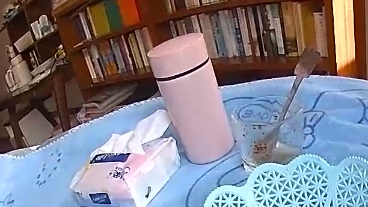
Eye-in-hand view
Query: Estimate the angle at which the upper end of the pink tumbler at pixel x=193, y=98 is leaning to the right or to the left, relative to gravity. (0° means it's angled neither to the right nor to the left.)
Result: 4° right.
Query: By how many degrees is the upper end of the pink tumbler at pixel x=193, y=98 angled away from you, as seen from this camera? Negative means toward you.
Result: -25
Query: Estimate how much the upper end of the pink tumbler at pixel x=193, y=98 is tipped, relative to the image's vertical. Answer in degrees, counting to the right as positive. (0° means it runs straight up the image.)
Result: -16
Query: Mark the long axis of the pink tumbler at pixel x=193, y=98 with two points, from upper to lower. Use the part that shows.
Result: x=177, y=37 and x=211, y=161
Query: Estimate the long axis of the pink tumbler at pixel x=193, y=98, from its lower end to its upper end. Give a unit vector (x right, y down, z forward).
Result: [-0.29, -0.86, -0.41]
